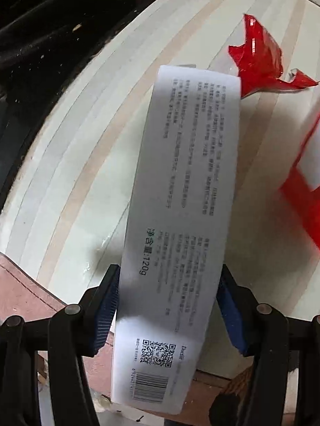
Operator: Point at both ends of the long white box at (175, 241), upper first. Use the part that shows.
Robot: (200, 68) and (143, 411)
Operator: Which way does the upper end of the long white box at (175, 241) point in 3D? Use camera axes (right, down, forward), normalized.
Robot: [0.16, -0.99, 0.03]
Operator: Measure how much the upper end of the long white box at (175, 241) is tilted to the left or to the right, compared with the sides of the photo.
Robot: Right by 9°.
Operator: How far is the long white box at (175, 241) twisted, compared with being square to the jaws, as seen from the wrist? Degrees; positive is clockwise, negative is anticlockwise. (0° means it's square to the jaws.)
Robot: 9
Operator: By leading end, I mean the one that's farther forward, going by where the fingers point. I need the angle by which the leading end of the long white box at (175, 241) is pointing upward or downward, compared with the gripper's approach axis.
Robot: Up by 73°.
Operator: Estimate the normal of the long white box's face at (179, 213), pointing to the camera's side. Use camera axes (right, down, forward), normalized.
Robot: [-0.11, -0.04, -0.99]
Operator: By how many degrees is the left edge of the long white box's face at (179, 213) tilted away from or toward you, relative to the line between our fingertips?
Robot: Away by 5°.
